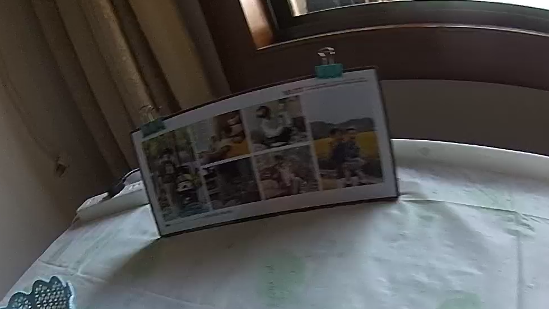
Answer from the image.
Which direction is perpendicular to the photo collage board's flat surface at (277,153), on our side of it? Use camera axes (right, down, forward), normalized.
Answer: [-0.22, 0.08, -0.97]
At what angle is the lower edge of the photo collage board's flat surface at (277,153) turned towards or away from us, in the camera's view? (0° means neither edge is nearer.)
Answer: Away by 5 degrees.
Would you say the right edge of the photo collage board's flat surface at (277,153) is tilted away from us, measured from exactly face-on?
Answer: Nope.
